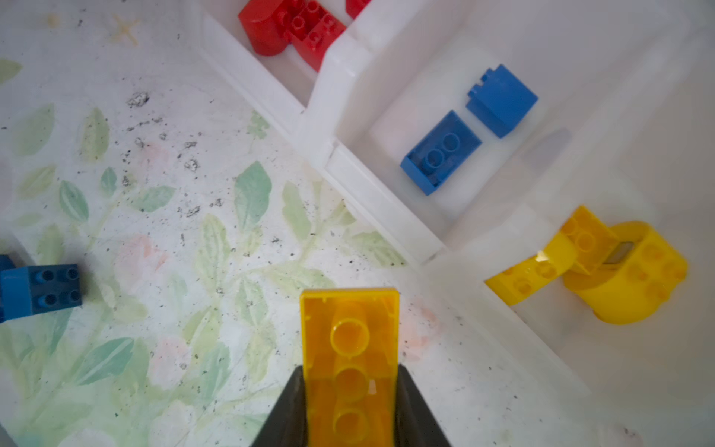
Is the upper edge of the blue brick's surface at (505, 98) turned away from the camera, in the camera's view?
yes

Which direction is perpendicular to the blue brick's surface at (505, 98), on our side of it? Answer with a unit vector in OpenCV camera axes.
(0.01, -0.09, -1.00)

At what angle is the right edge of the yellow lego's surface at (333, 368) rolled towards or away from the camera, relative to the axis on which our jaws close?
1 degree away from the camera

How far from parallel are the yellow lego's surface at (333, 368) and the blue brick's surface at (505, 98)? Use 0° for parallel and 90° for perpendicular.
8 degrees

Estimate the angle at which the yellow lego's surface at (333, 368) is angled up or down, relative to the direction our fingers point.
22 degrees up

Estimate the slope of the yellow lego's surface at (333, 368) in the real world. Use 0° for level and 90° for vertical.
8 degrees

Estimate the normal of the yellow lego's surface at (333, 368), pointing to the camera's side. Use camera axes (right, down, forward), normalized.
(0.05, 0.03, -1.00)

